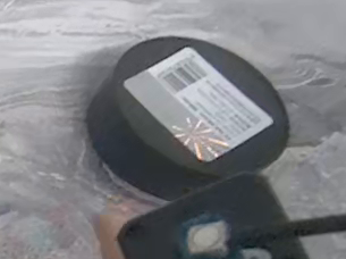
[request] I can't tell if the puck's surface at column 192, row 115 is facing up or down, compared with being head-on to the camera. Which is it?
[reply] up
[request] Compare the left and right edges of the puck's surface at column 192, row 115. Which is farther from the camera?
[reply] right
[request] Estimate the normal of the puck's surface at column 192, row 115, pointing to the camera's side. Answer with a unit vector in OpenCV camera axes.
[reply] [0.54, -0.62, -0.56]
